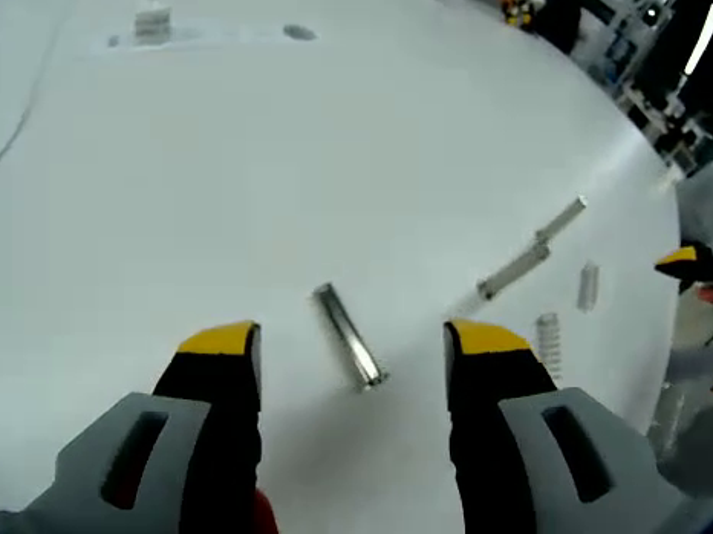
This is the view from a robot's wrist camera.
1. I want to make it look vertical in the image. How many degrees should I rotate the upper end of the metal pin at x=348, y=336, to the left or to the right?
turn it 30° right
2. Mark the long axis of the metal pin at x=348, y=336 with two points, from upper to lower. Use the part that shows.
x=320, y=285 and x=378, y=385
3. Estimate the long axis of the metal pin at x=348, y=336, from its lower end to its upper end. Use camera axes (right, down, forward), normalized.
(-0.49, -0.85, 0.19)
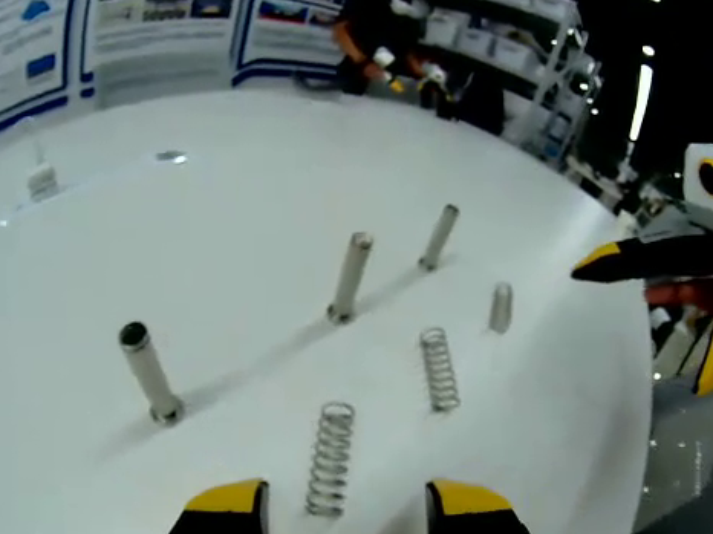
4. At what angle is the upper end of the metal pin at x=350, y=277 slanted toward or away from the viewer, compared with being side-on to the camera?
38° toward
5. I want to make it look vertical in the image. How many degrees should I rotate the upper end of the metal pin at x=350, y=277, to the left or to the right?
turn it 16° left
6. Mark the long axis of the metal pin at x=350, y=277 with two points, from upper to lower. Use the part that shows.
x=363, y=232 and x=337, y=323
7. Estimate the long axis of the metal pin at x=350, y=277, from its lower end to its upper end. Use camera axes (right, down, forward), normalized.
(0.23, -0.78, -0.58)
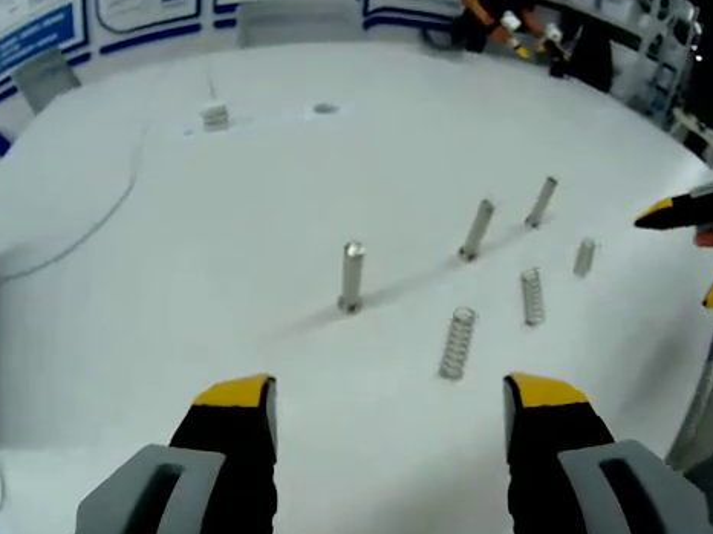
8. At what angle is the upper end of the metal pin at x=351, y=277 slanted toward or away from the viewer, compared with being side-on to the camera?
52° toward
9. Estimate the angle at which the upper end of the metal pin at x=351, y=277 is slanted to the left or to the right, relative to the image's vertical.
4° right
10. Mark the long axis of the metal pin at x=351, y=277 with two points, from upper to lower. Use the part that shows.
x=354, y=242 and x=349, y=313
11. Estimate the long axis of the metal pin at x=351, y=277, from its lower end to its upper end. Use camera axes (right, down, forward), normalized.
(0.06, -0.65, -0.76)
